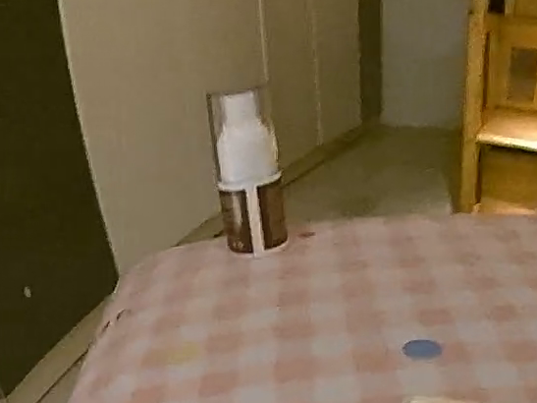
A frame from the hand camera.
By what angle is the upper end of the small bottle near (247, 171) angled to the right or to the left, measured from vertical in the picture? To the left by 8 degrees.
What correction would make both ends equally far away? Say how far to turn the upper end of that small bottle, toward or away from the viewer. Turn it away from the viewer by 5 degrees.
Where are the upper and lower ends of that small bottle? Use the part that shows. (237, 89) and (259, 254)
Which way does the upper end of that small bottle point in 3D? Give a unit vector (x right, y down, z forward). x=-0.15, y=-0.98, z=-0.14
